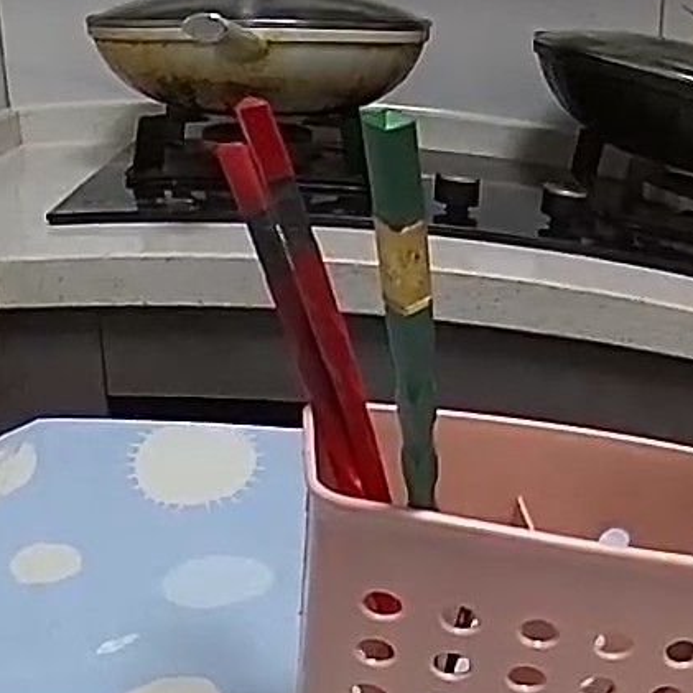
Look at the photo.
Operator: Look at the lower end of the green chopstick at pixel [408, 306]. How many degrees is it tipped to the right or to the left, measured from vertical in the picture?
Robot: To the right by 5 degrees.
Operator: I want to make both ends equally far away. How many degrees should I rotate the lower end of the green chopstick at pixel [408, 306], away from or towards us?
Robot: Turn it towards us by 38 degrees.
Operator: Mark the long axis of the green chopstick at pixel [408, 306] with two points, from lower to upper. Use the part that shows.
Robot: [422, 509] and [384, 107]
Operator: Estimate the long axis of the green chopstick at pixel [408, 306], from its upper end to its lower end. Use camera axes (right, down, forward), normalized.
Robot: x=0.09, y=0.78, z=0.62
